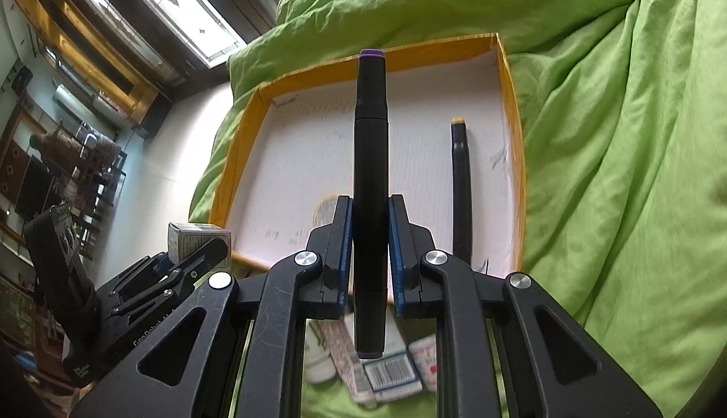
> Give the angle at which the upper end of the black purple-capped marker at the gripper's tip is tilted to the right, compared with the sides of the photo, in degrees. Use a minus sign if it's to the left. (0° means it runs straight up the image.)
1
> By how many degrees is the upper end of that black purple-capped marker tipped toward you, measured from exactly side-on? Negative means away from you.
6
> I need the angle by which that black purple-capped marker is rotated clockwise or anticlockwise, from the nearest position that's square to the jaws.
Clockwise by 1°
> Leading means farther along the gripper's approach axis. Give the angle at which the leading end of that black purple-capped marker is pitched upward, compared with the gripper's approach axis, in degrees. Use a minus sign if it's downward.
65
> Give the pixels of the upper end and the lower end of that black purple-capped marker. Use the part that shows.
(372,49) and (368,359)
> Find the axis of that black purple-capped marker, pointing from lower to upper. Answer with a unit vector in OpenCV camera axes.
x=0.01, y=-1.00, z=-0.09
